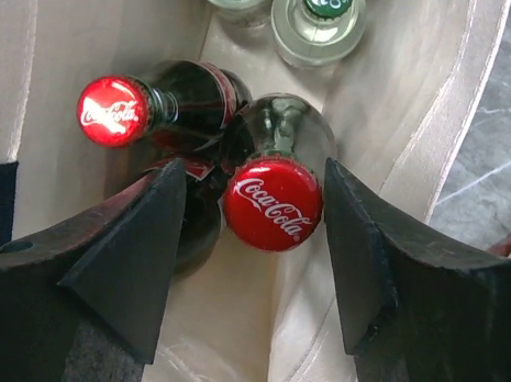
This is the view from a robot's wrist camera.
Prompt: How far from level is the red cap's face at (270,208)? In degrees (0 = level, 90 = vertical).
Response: 2 degrees

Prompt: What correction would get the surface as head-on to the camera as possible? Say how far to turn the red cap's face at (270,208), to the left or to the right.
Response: turn it 4 degrees right

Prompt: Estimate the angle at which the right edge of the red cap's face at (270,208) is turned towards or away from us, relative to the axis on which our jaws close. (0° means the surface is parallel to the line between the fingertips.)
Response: 3 degrees towards

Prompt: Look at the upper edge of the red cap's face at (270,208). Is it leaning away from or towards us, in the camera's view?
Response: towards

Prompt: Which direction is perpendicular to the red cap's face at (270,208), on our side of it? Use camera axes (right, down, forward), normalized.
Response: x=-0.10, y=0.23, z=-0.97

